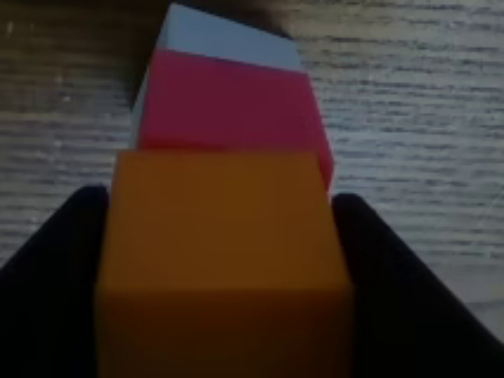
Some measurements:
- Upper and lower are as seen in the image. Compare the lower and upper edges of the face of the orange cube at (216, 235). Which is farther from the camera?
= the upper edge
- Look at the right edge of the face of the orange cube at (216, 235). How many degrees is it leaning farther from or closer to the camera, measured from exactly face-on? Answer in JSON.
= {"direction": "farther", "degrees": 3}
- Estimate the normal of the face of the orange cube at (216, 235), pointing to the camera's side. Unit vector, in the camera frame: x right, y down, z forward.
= (0.06, -0.78, -0.62)
